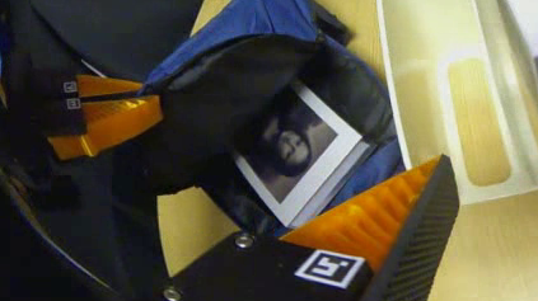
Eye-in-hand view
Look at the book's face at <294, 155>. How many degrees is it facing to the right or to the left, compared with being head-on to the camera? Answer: 36 deg left
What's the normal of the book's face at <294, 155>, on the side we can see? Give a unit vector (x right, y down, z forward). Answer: x=-0.61, y=-0.28, z=-0.74
